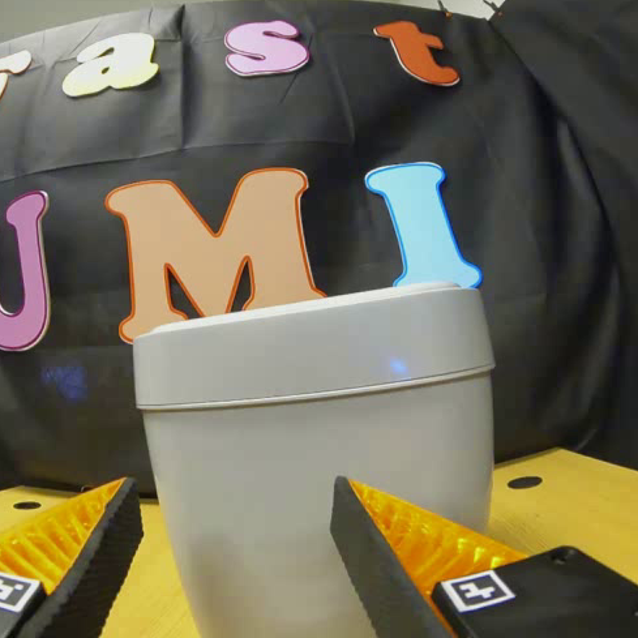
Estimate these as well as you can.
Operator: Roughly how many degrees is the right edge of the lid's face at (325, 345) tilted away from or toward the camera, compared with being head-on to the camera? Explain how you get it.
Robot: Normal (right, down, forward): x=-0.06, y=-0.08, z=-1.00
Result: 2 deg toward
